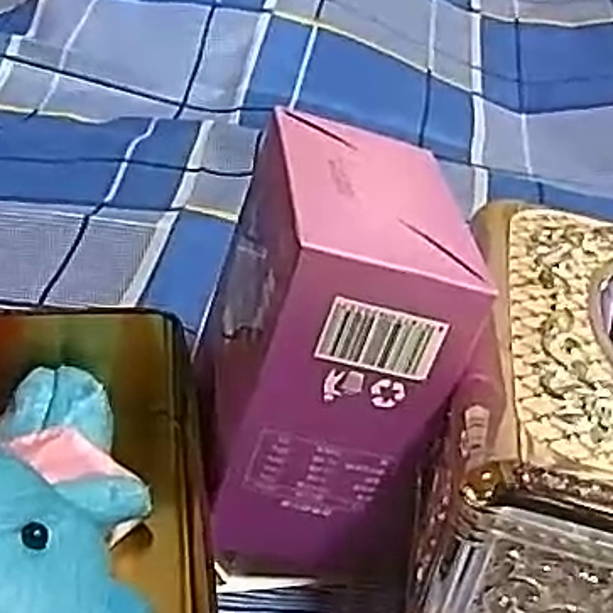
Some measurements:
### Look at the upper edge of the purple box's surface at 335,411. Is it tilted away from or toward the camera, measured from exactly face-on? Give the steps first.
Normal (right, down, forward): x=0.07, y=0.52, z=-0.85
Result: toward the camera

